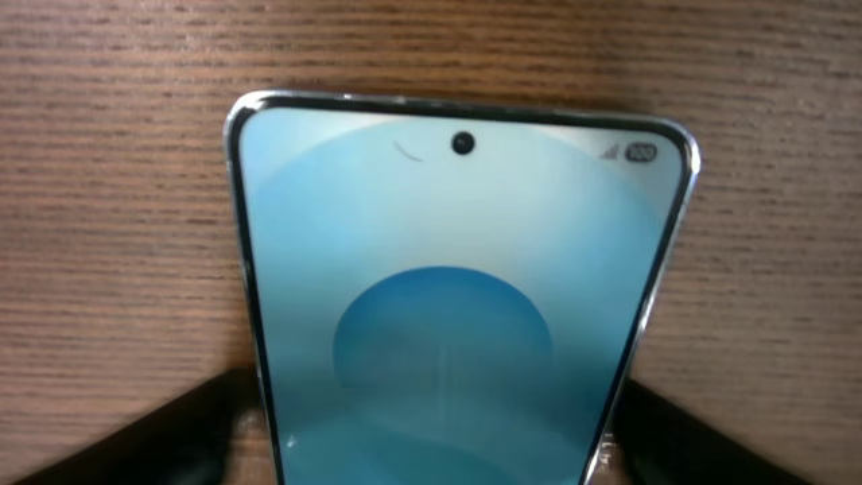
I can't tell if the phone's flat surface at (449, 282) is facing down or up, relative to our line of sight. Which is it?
Down
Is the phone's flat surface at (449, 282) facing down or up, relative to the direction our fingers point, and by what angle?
1° up
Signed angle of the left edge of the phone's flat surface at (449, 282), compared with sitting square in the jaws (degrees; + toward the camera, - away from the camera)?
-1
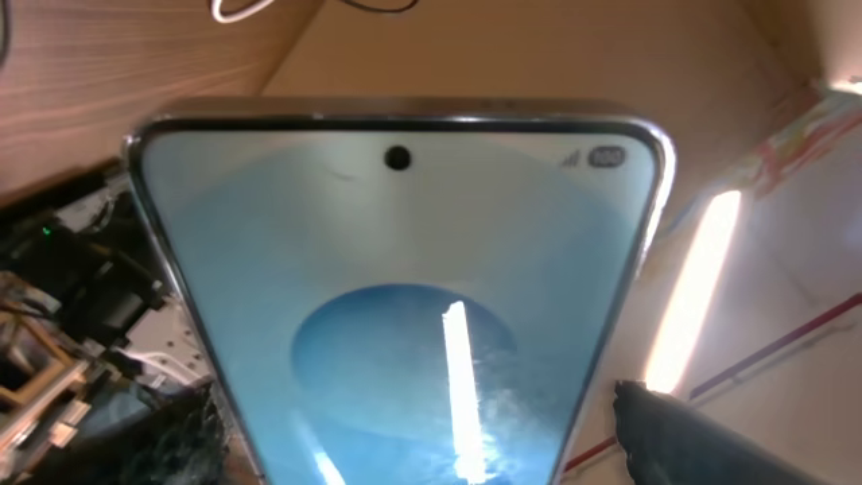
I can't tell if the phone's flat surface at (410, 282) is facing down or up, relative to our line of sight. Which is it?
Down
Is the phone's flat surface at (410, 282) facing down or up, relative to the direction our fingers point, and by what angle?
5° down
